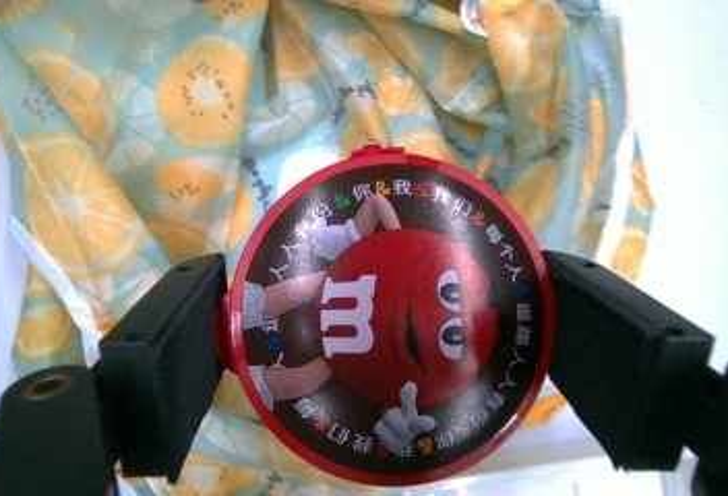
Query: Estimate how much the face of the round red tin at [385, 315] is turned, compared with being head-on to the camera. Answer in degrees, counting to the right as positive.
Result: 7
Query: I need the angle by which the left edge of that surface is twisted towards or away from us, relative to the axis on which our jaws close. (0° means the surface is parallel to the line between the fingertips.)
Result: 2 degrees towards us
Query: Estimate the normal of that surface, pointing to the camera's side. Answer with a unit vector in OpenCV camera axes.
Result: x=0.08, y=-0.01, z=-1.00
